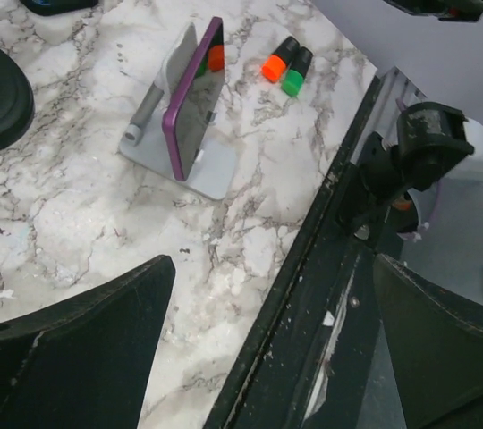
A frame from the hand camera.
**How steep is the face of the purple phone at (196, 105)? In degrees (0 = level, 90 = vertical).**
64 degrees.

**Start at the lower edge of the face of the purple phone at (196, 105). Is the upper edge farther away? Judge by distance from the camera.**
No.

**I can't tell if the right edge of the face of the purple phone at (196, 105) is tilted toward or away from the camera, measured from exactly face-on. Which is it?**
Away.

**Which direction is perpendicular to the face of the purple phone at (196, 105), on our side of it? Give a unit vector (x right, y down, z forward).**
(0.98, 0.18, -0.11)

